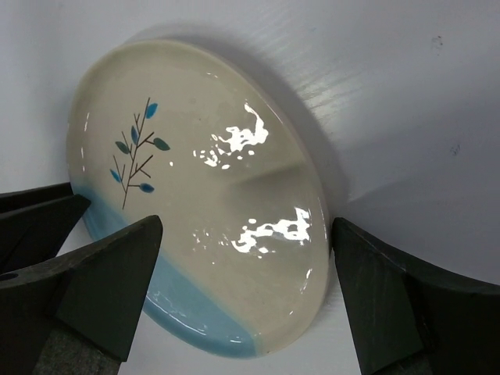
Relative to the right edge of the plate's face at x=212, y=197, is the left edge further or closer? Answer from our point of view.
Further

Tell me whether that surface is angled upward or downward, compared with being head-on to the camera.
Down

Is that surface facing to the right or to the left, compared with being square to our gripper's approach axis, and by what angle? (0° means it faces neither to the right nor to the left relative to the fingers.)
31° left

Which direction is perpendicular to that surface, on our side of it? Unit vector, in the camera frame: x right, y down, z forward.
x=-0.50, y=0.31, z=-0.81

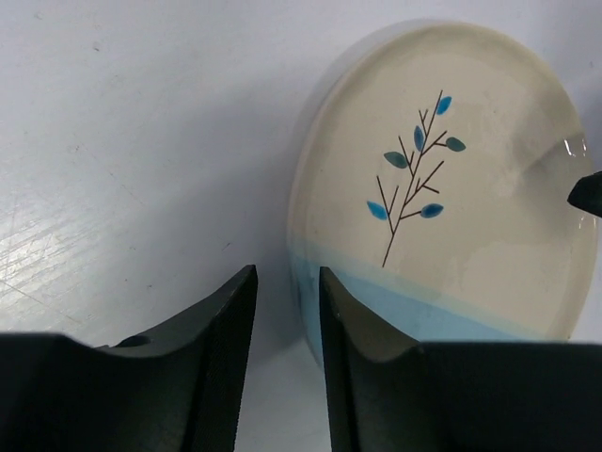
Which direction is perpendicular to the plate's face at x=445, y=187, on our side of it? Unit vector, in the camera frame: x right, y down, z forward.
x=0.37, y=0.04, z=-0.93

